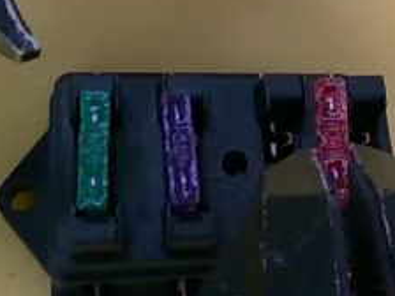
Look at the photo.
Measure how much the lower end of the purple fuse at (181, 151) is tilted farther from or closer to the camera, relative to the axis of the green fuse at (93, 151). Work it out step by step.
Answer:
Ends: lower (186, 212); upper (176, 91)
Axis, upper to lower (right, down, forward): x=0.09, y=0.95, z=-0.30
Other ends: lower (91, 210); upper (96, 92)
Other axis, upper to lower: x=0.03, y=0.94, z=-0.35
Result: Farther from the camera by 3 degrees
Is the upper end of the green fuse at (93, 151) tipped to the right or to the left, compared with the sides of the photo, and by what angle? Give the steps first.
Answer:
Ends: upper (96, 92); lower (91, 210)
Result: To the right by 2 degrees
